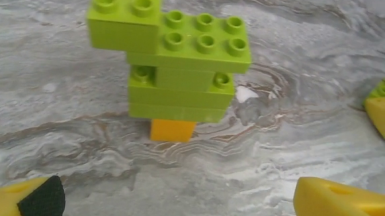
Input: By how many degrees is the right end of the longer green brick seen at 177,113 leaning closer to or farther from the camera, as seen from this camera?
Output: 5° farther from the camera
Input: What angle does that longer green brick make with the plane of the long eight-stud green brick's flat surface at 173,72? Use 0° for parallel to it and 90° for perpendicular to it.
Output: 0°
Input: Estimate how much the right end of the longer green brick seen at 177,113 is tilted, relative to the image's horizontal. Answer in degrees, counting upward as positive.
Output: -4
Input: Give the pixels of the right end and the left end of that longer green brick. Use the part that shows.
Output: 225,116 and 128,110
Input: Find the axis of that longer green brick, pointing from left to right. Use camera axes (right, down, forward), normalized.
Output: [0.99, 0.06, 0.14]
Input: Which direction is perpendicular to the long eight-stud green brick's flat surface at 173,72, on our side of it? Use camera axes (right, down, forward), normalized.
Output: [0.02, 0.86, -0.51]
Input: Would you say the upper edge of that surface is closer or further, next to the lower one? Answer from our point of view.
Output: closer
